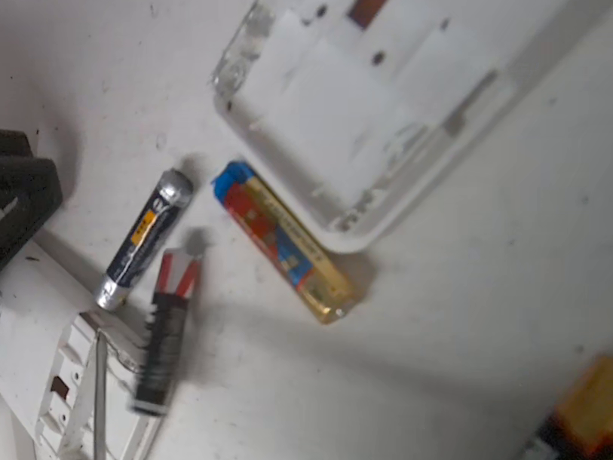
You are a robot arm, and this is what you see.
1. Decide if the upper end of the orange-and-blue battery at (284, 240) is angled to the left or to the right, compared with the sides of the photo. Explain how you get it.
Ends: upper (223, 168); lower (345, 313)
Result: to the left
